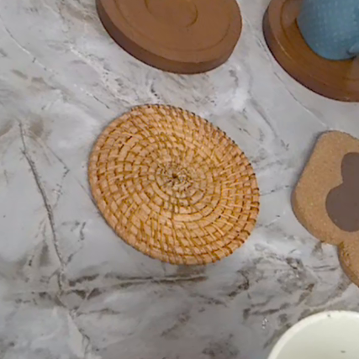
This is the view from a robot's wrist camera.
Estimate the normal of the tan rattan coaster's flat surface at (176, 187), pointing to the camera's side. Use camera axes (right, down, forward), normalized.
[0.31, -0.55, -0.78]
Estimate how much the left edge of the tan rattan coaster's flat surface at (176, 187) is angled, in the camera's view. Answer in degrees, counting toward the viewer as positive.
21
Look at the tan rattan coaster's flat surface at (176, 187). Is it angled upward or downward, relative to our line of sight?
Up
